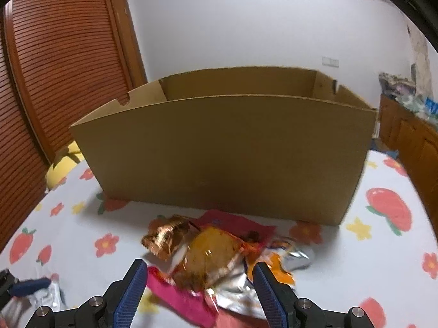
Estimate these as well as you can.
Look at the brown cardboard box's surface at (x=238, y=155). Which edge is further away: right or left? The left edge
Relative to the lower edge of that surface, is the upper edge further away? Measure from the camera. No
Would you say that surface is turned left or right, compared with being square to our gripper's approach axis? Left
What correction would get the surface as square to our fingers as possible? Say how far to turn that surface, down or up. Turn it 38 degrees up
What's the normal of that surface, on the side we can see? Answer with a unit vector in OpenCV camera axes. (-0.25, 0.59, -0.77)
